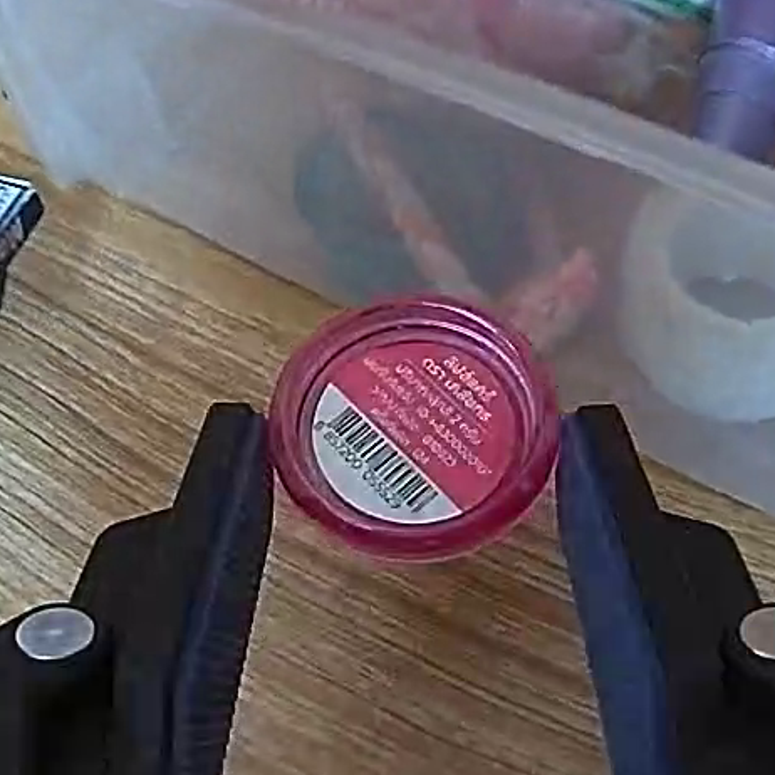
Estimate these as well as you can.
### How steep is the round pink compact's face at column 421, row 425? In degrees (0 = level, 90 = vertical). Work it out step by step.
Normal (right, down, forward): x=-0.06, y=-0.43, z=-0.90
Up: x=-0.12, y=-0.52, z=-0.84
Result: 7°

